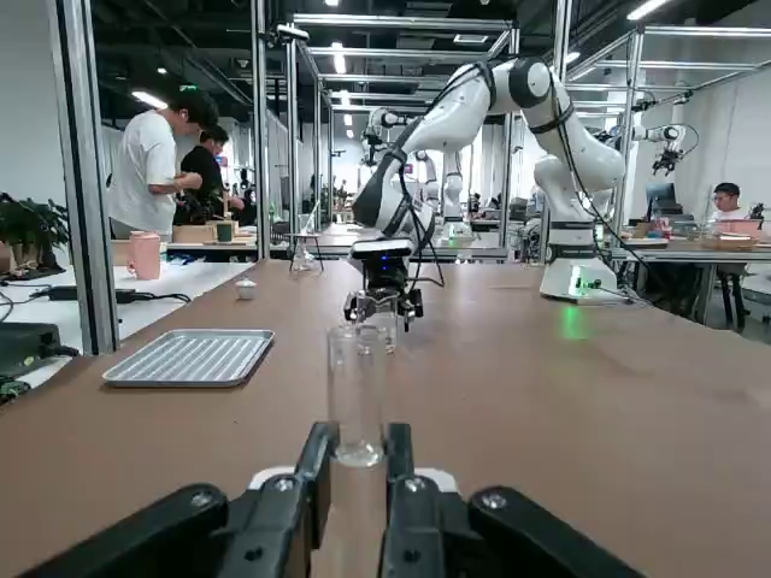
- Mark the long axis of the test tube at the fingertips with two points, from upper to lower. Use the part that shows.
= (352, 323) and (357, 467)
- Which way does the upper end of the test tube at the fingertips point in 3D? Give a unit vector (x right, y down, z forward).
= [-0.03, -1.00, -0.09]
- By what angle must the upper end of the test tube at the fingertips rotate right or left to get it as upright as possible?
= Turn it right by 2°
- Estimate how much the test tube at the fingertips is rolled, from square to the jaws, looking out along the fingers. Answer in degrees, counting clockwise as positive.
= -1
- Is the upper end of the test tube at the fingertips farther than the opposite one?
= No
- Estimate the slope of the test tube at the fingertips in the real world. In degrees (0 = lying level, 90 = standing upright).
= 84°
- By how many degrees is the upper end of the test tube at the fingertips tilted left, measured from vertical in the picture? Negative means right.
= 2
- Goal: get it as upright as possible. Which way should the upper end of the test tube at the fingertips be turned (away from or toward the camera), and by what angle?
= Turn it toward the camera by 6°
